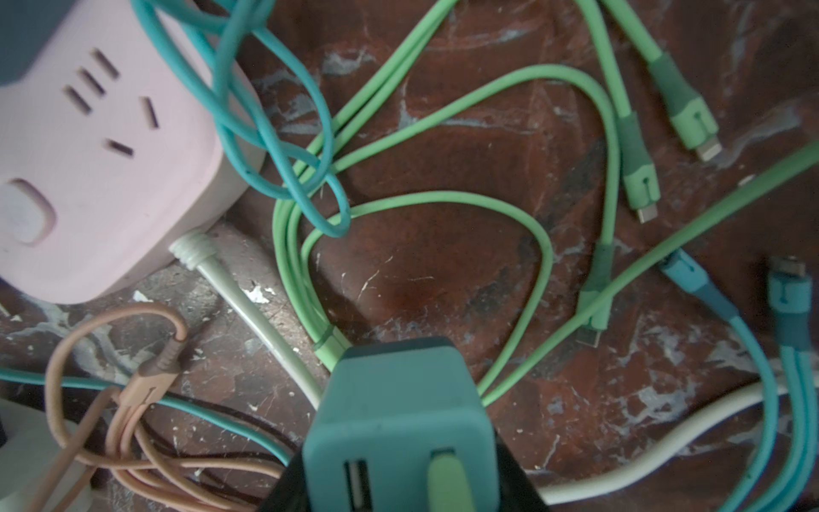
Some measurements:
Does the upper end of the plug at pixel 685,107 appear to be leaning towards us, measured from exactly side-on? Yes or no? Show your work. Ends: upper 658,56; lower 713,158
Axis, lower to upper (right, down, forward): [-0.63, -0.75, -0.18]
Result: yes
